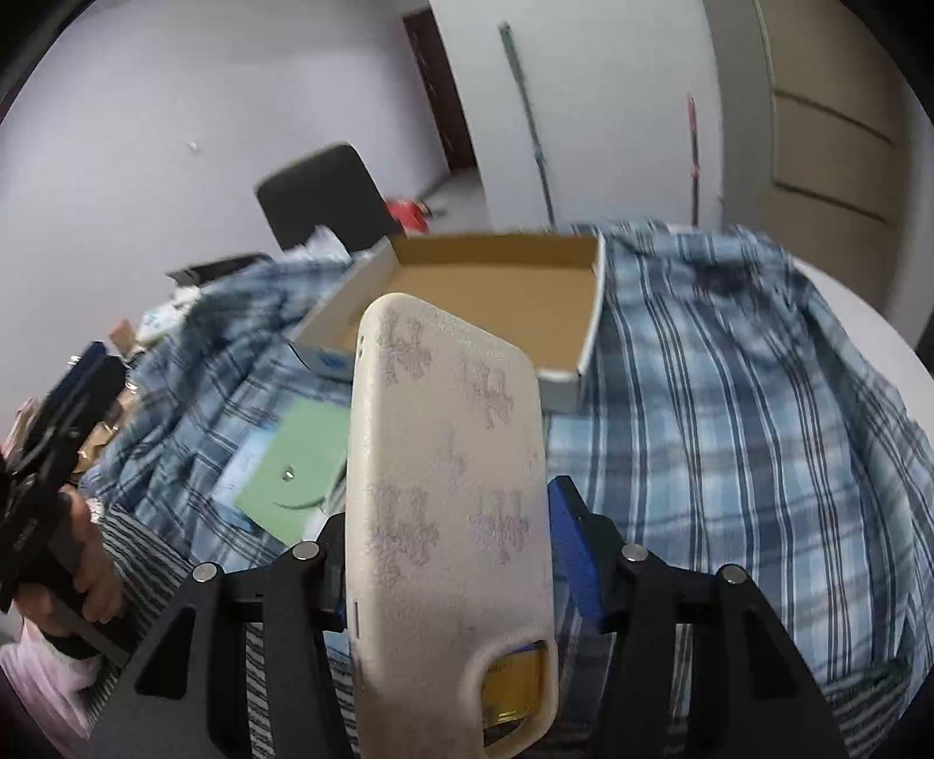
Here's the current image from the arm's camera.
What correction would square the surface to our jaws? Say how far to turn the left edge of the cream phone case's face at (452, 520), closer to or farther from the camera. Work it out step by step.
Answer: Normal (right, down, forward): x=0.63, y=-0.37, z=-0.68
Line between the fingertips: x=1.00, y=0.00, z=0.01
Result: Turn it 39° farther from the camera.
